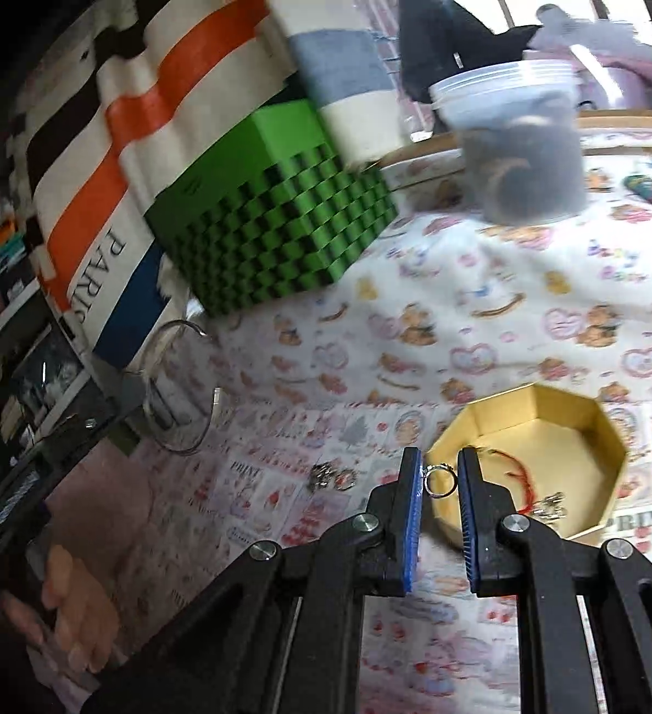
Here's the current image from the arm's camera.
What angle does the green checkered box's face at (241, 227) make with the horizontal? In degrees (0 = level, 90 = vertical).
87 degrees
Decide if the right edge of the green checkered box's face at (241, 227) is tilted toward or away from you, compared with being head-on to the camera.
Toward
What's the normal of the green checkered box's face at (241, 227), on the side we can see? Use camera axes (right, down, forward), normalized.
(-0.43, 0.69, -0.58)
